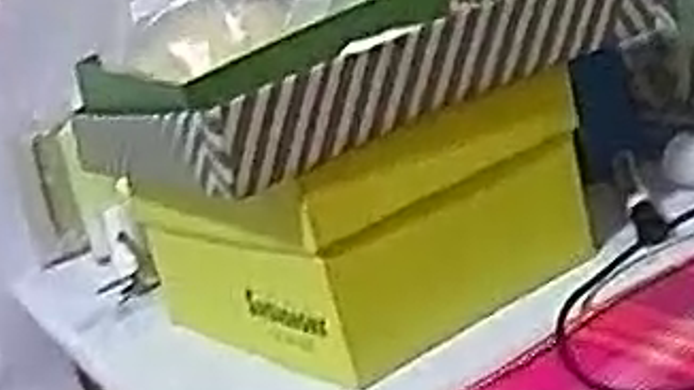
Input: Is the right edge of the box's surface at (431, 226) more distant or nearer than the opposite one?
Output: More distant
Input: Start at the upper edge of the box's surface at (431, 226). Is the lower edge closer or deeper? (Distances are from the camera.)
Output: Deeper
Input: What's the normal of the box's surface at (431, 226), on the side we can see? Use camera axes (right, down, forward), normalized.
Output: [0.45, 0.12, -0.88]
